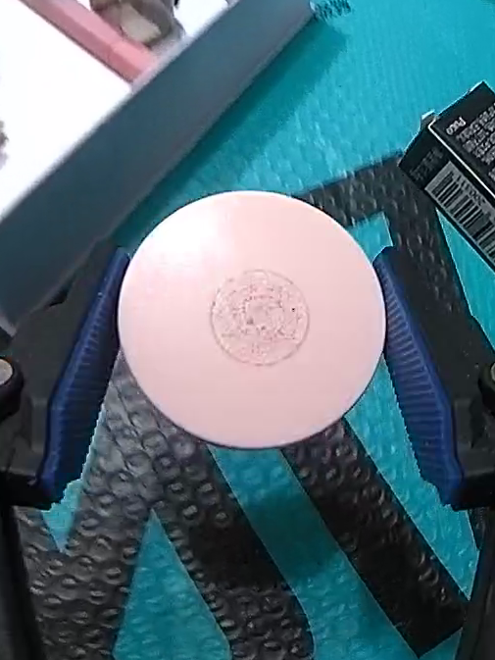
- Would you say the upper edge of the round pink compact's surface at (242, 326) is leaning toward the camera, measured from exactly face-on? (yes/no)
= No.
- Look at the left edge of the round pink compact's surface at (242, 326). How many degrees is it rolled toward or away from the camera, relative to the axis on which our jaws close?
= 4 deg toward the camera.
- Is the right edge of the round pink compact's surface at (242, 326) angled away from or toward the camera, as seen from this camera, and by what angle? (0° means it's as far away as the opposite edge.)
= 5 deg away from the camera.
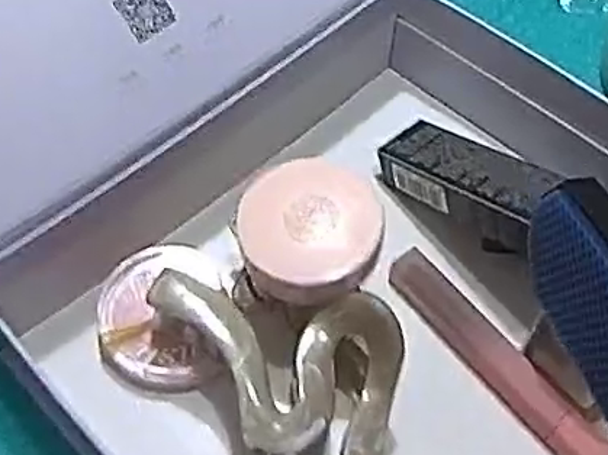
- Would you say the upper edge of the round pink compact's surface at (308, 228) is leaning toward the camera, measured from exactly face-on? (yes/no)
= No.
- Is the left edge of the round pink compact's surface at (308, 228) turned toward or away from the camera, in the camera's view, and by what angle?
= 2 deg away from the camera.
